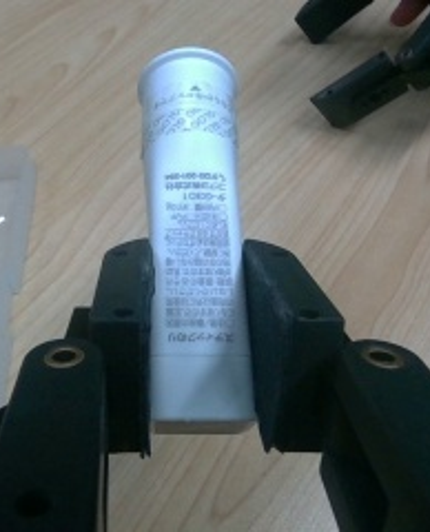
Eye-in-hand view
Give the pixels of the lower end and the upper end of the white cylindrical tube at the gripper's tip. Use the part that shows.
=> x=209, y=431 and x=184, y=49
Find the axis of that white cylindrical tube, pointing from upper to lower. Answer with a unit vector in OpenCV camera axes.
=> [0.07, 0.94, -0.34]
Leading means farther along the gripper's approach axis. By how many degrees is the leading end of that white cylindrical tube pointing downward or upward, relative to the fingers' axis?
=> 52° upward.
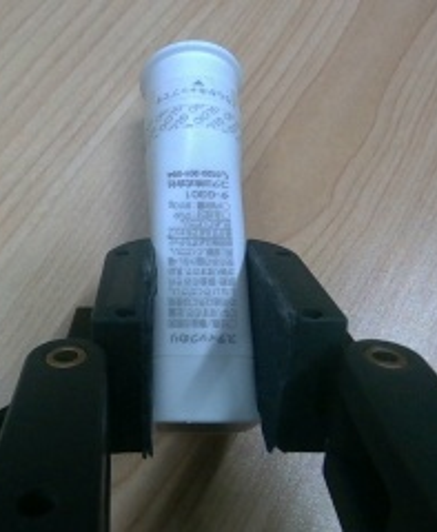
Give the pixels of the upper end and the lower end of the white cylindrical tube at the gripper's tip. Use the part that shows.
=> x=188, y=42 and x=205, y=429
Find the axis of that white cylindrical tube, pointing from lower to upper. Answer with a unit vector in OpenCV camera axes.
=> [-0.05, -0.97, 0.24]
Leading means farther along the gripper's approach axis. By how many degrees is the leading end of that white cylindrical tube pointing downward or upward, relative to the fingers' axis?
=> 59° upward.
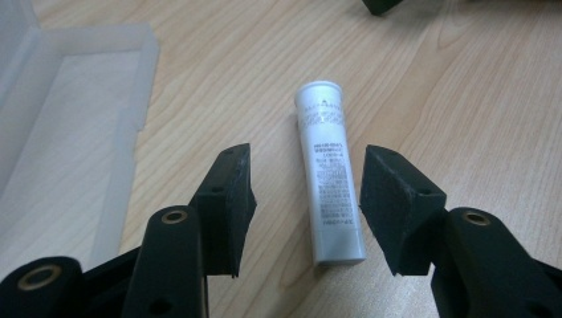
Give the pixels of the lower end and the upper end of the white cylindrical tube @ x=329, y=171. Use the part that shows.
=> x=342, y=264 and x=316, y=81
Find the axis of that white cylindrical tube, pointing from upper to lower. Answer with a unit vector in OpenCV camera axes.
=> [0.05, 0.89, -0.45]
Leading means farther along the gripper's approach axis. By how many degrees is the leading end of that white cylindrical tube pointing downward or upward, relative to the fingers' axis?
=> 46° upward.
